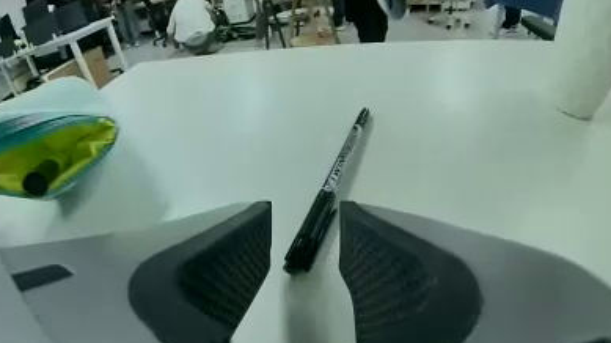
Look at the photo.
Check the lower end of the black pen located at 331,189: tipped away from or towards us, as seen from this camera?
towards us
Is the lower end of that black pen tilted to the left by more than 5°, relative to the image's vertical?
yes
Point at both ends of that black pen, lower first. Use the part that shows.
292,274 and 363,108
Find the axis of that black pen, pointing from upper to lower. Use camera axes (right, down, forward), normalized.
x=-0.40, y=0.73, z=-0.56
